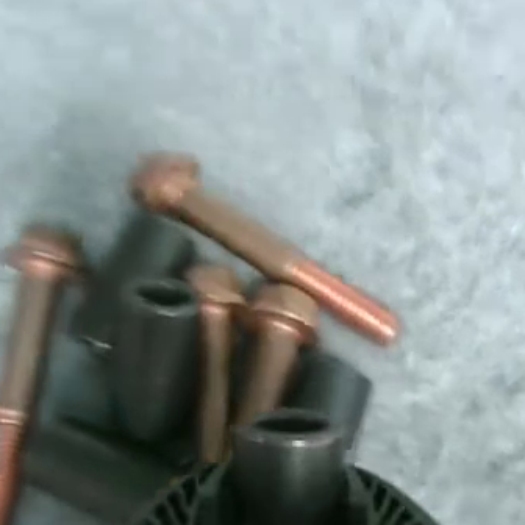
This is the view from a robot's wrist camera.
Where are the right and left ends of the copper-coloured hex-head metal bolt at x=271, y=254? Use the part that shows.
x=396, y=335 and x=138, y=168

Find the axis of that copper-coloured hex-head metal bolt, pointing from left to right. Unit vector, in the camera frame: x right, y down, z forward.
x=0.81, y=0.52, z=-0.25

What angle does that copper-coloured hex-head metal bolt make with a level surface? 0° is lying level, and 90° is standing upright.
5°

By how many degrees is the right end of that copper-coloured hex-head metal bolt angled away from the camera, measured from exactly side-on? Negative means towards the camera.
-15

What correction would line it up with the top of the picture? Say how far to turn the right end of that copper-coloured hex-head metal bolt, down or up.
Turn it up by 33°

